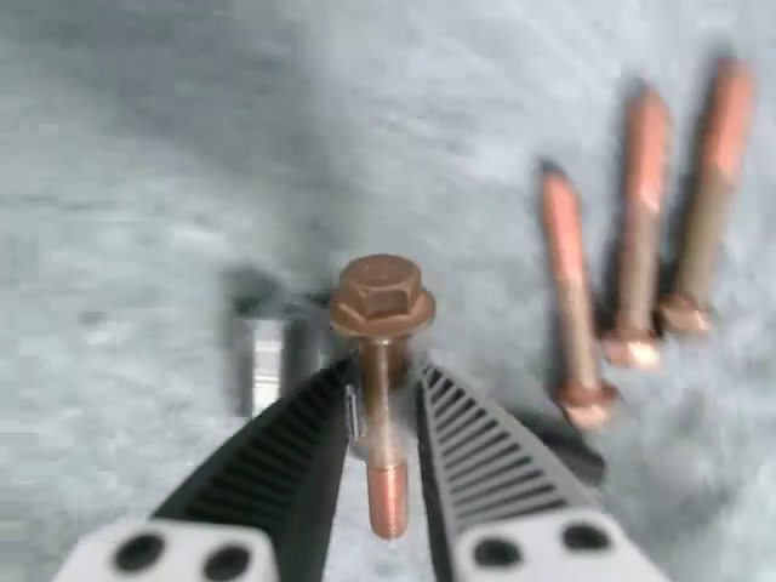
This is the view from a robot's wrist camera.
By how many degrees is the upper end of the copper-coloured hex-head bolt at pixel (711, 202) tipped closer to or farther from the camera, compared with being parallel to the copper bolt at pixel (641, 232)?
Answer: 3 degrees farther
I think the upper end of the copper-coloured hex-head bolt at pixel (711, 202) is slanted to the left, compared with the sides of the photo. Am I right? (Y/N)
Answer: N
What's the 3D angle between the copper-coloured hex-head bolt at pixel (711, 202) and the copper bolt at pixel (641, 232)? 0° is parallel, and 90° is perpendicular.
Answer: 7 degrees
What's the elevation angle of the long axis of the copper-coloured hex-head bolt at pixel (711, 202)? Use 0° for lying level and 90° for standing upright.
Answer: 5 degrees
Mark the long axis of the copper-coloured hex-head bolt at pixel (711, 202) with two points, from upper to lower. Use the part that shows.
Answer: (741, 58) and (681, 332)
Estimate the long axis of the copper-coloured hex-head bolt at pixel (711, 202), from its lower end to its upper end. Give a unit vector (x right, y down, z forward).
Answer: [0.10, -0.97, -0.21]
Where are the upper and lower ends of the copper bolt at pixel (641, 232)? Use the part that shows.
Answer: (653, 88) and (630, 367)
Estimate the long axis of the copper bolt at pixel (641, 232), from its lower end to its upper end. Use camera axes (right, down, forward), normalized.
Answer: [-0.02, -0.98, -0.21]
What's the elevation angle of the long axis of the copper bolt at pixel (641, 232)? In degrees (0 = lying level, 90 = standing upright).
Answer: 5 degrees
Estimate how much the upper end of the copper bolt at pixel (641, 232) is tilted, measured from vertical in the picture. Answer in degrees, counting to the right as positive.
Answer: 5
